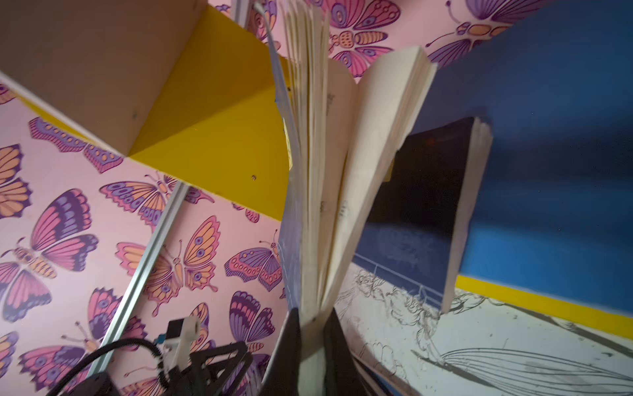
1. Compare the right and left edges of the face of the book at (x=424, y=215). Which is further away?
The left edge.
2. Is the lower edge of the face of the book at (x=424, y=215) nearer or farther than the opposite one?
Nearer.
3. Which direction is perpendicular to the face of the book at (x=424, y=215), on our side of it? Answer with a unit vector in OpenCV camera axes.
(-0.88, -0.28, -0.38)
